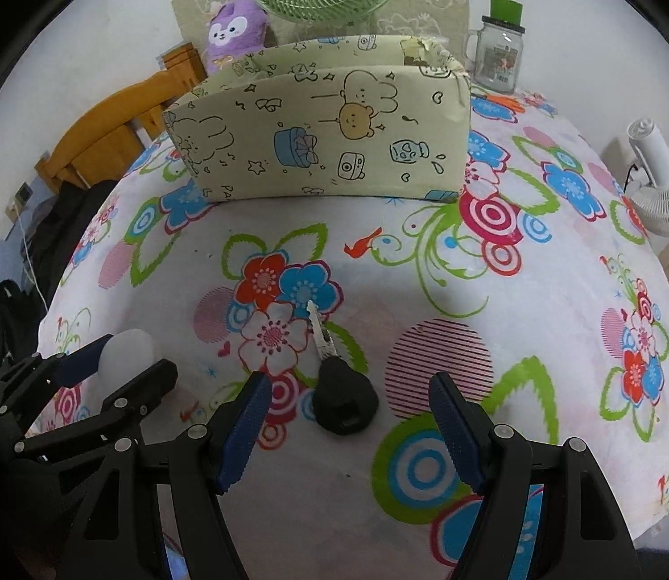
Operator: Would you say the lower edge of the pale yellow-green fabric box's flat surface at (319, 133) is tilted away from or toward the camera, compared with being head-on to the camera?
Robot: Away from the camera
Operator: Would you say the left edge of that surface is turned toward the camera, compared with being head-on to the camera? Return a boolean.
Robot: False
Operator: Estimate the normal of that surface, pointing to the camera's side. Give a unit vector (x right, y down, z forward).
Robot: (-0.15, 0.86, -0.49)
